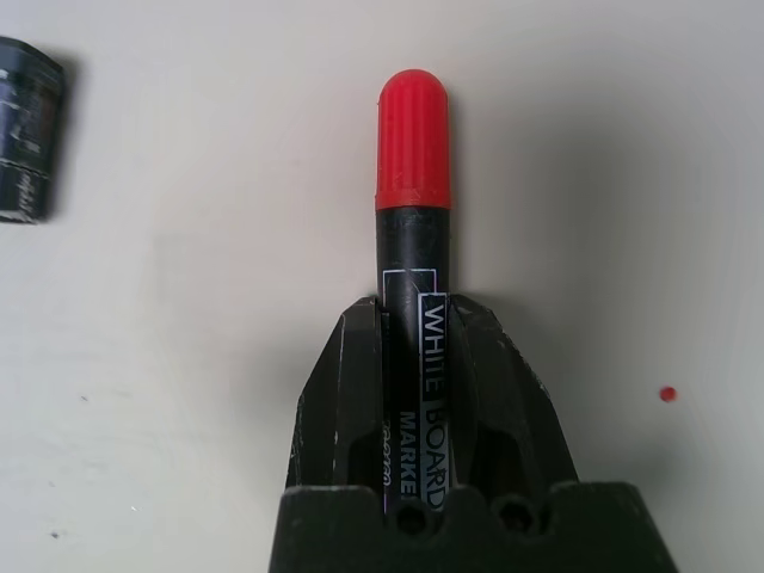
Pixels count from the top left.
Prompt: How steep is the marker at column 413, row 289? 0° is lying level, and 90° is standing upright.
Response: 1°

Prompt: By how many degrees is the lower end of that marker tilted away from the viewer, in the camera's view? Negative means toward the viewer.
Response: 0

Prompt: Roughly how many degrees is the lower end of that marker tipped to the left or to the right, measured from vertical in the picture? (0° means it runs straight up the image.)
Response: 0°

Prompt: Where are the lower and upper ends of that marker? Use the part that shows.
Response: column 414, row 509 and column 410, row 69

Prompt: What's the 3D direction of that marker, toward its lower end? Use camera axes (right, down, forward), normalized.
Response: x=0.01, y=1.00, z=-0.01

